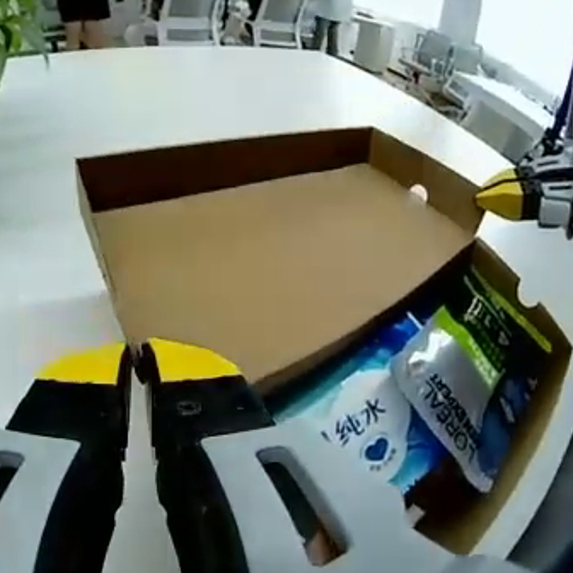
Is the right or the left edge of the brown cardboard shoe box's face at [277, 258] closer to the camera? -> left
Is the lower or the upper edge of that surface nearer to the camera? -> lower
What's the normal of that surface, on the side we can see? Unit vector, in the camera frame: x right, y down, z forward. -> x=0.25, y=-0.67, z=-0.70
